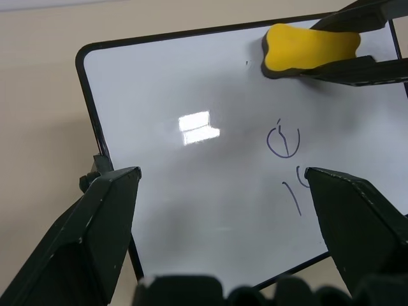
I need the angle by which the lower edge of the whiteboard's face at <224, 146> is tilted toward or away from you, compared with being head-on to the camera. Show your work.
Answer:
Normal (right, down, forward): x=0.30, y=-0.04, z=-0.95
Result: 4 degrees toward me
